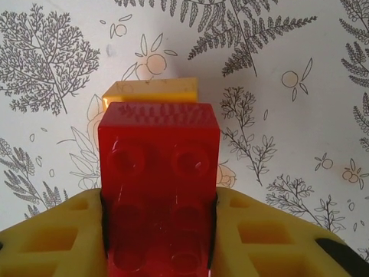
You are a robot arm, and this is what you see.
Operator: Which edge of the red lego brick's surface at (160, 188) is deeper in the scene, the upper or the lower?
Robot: the lower edge
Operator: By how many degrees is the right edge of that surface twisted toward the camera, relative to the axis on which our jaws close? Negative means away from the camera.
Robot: 4
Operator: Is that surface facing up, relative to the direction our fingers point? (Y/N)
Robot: Y
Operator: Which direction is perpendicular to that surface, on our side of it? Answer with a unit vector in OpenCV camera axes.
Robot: (0.02, 0.31, -0.95)
